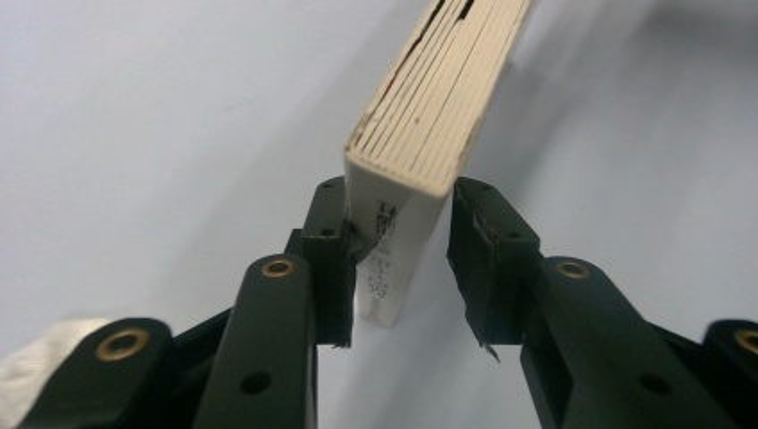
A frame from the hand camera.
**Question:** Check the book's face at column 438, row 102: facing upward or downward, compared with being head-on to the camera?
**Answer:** Upward.

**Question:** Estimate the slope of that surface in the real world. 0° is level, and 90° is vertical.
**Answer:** 4°.

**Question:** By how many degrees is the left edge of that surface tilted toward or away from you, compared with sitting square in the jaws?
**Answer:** 5° toward me.

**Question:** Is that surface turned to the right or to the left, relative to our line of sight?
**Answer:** To the right.

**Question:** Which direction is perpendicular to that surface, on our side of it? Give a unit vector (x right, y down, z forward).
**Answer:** x=0.09, y=-0.40, z=-0.91

